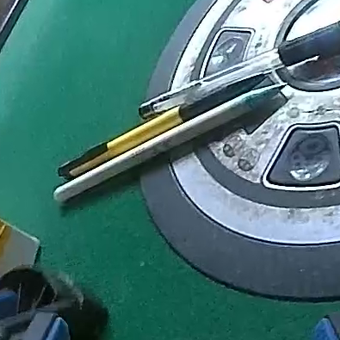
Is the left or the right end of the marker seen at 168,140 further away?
left

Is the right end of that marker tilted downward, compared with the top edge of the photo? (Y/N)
N

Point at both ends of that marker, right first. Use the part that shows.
283,86 and 54,197

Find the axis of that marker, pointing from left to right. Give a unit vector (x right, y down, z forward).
x=0.77, y=-0.34, z=-0.53

